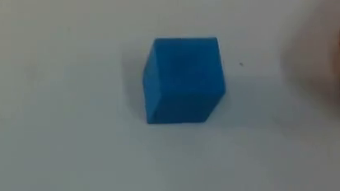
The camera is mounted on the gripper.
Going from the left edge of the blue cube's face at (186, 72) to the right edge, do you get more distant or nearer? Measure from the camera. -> more distant
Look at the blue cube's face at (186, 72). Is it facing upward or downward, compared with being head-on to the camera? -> upward
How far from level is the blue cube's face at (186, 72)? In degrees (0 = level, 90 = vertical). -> 2°
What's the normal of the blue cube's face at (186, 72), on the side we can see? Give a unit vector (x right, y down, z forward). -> [0.21, -0.54, -0.81]
